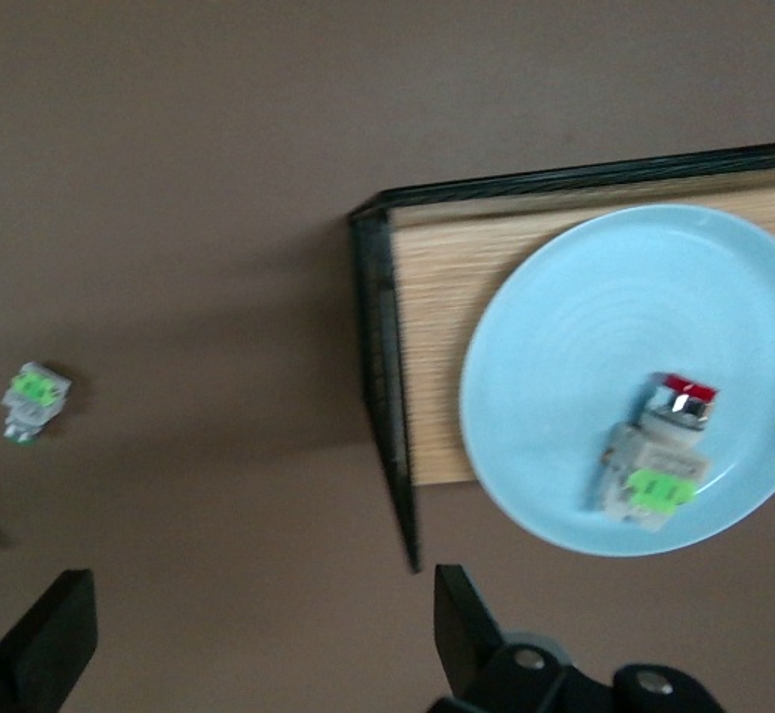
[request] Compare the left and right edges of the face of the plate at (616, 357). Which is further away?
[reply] right
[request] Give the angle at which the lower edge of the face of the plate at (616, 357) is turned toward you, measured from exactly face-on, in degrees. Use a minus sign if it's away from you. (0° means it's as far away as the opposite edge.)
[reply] -18
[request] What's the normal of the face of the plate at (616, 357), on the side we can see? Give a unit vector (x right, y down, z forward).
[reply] (0.17, 0.27, -0.95)
